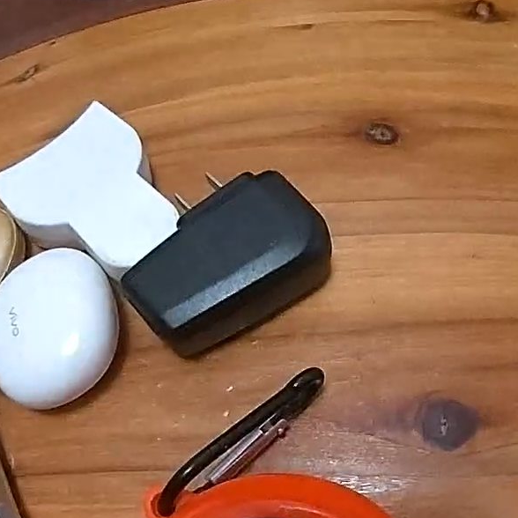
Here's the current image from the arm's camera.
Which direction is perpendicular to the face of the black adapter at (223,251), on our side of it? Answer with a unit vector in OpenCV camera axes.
(-0.15, -0.47, -0.87)
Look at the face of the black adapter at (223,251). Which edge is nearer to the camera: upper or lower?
lower
